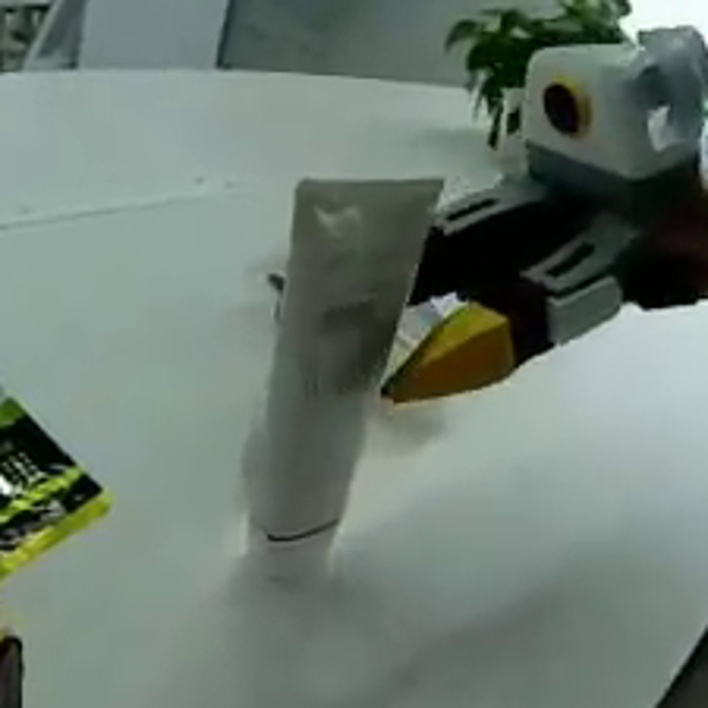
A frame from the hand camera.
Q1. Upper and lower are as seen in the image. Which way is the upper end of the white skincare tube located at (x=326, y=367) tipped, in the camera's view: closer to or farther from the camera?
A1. closer

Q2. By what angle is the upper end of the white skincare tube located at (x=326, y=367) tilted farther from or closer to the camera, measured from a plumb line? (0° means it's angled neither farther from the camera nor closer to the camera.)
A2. 1 degree farther

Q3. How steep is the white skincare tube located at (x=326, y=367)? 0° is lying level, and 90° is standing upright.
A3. 89 degrees

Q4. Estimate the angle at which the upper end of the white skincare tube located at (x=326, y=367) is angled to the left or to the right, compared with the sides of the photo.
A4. 13 degrees right

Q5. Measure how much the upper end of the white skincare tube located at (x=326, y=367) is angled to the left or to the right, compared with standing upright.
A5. 0 degrees

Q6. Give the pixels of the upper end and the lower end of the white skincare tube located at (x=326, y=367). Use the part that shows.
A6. (x=376, y=164) and (x=280, y=571)

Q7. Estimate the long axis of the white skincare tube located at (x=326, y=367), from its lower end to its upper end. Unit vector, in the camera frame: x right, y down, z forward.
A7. (0.22, -0.83, -0.52)

